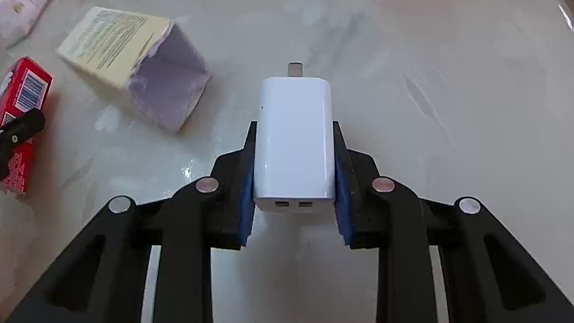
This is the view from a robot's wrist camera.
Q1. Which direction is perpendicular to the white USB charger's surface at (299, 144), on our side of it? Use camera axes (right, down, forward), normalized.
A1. x=0.00, y=-0.24, z=-0.97

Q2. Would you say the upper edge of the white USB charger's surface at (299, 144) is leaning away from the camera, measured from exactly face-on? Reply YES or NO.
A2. YES

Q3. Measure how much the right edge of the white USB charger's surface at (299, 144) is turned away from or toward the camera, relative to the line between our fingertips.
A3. 1 degree away.

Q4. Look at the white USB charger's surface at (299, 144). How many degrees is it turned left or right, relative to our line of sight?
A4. 2 degrees right.

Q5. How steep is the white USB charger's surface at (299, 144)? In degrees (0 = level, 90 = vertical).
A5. 12 degrees.

